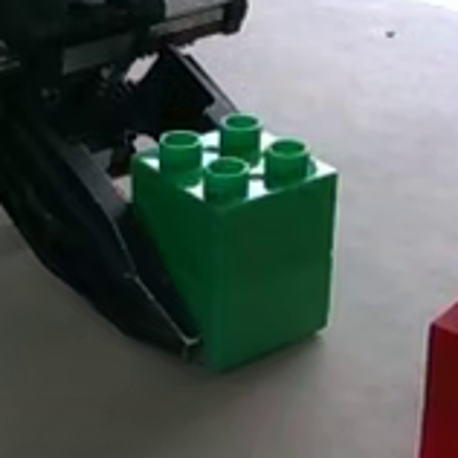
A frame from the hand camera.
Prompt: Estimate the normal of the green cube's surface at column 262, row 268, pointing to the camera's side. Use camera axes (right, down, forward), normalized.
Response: x=0.44, y=0.41, z=-0.80

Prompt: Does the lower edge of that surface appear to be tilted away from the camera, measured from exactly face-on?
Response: yep

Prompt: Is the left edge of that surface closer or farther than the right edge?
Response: closer

